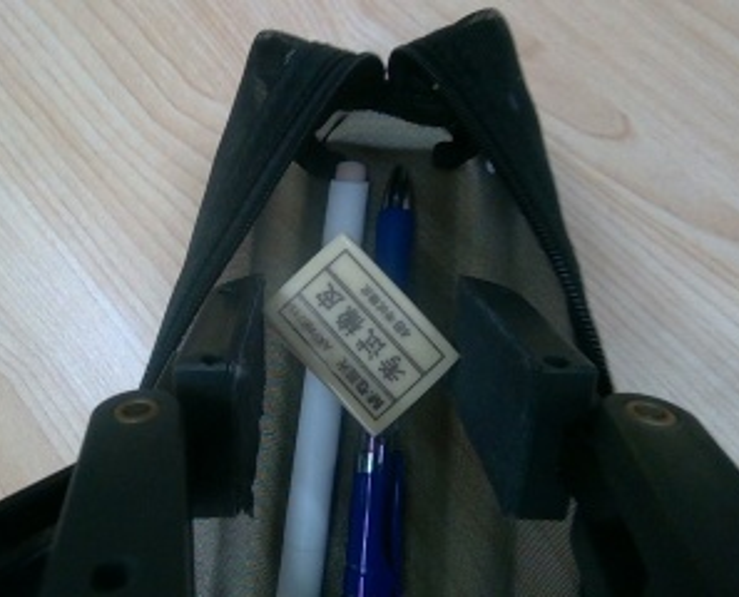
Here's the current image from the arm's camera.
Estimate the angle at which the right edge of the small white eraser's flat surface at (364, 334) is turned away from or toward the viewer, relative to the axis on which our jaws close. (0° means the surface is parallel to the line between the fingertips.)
Toward by 7 degrees.
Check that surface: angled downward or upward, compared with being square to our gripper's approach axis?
Up.
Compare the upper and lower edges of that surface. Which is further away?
Lower.
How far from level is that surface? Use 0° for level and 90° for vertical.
18 degrees.
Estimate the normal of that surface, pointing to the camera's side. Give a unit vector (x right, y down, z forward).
(0.00, 0.12, -0.99)
